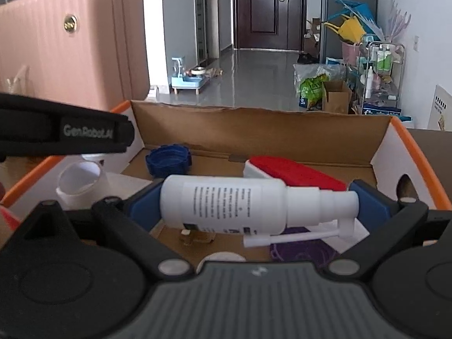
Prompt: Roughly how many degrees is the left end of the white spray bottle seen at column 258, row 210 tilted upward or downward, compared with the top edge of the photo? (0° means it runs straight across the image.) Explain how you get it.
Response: Ends: left column 160, row 196; right column 357, row 217
Result: Upward by 6 deg.

